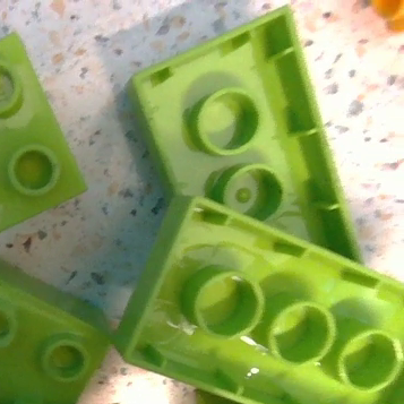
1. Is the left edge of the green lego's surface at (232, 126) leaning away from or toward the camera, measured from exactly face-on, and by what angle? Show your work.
Normal (right, down, forward): (0.28, 0.10, -0.95)
Result: toward by 19 degrees
